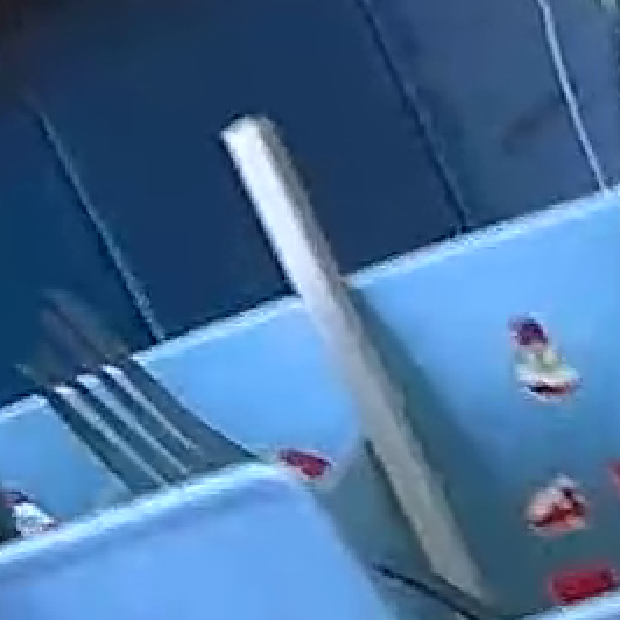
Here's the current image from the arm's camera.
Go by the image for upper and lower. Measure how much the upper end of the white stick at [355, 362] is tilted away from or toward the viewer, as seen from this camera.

Away from the viewer by 2°

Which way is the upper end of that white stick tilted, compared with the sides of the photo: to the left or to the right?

To the left

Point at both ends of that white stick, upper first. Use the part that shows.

[243, 118] and [473, 604]

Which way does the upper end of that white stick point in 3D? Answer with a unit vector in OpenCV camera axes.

[-0.43, -0.90, 0.08]

